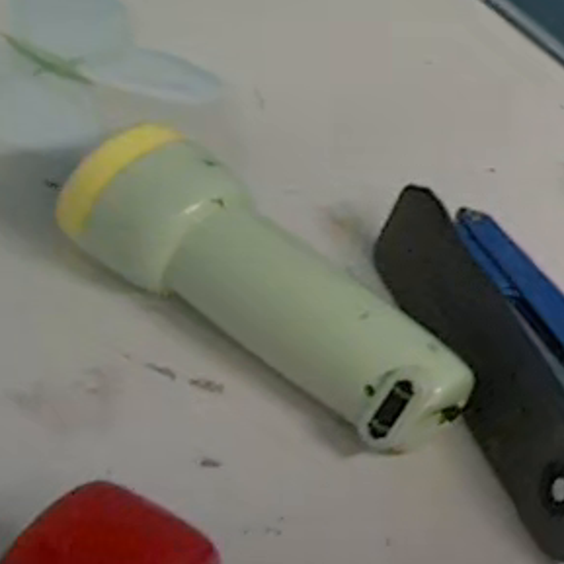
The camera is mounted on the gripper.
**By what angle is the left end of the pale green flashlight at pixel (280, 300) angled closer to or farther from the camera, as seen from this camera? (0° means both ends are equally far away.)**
25 degrees farther

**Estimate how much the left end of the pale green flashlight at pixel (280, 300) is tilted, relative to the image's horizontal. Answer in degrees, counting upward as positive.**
36

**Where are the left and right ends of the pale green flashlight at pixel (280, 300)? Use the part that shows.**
(85, 157) and (450, 424)

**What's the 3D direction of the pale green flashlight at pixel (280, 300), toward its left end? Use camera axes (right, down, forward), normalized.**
(-0.70, -0.58, 0.41)

